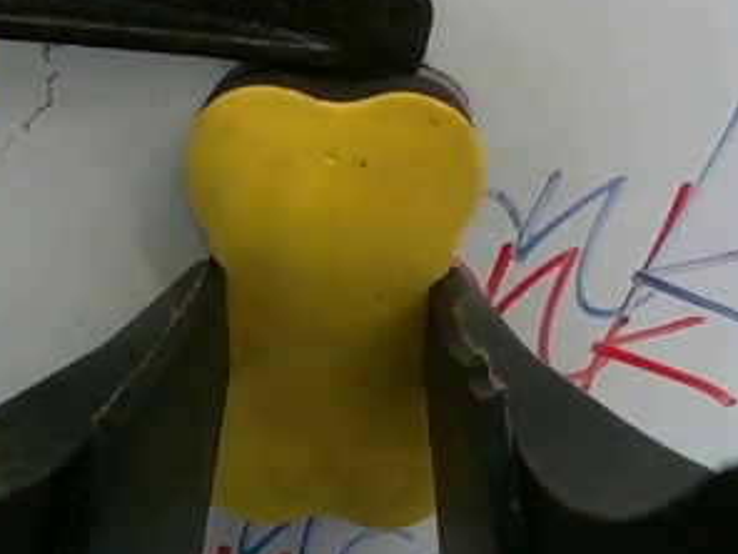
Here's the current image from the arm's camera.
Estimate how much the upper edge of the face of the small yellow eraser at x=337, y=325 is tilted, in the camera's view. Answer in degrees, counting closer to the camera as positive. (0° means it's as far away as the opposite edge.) 32
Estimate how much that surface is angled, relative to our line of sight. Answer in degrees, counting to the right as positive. -3
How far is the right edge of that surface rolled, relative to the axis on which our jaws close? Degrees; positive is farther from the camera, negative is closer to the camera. 0
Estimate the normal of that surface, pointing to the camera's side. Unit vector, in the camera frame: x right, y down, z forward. [-0.01, 0.49, -0.87]
